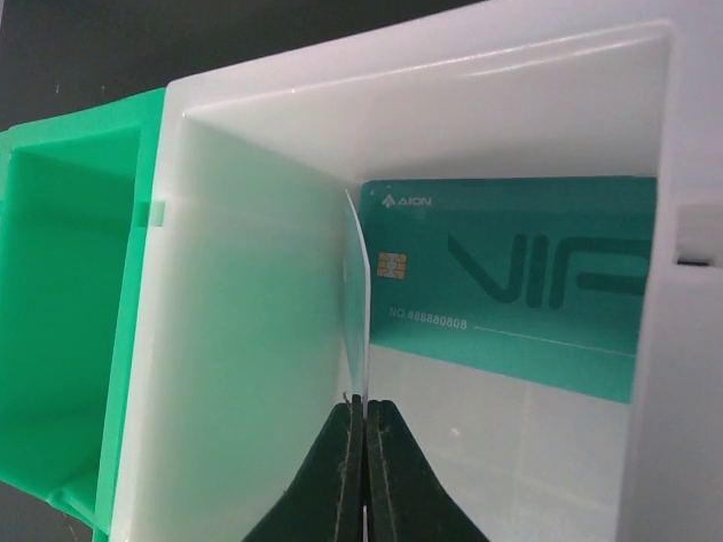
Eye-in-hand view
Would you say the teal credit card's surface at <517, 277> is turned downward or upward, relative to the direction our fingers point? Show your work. Normal (right, down, forward): [-0.58, -0.05, -0.82]
Fingers: [0.00, -0.44, 0.90]
Result: up
